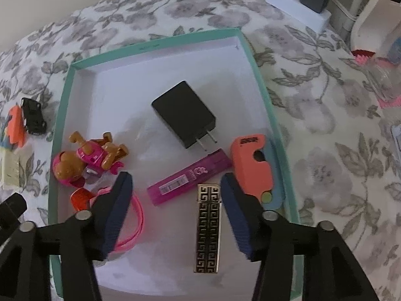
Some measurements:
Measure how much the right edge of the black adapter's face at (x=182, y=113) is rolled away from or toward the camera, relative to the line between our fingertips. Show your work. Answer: Normal (right, down, forward): (0.03, -0.22, -0.98)
Line between the fingertips: (0.99, -0.01, 0.13)
Result: 6° toward.
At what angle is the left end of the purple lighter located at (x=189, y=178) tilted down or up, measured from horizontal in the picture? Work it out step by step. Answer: Ends: left (x=150, y=199); right (x=227, y=155)
Result: 29° down.
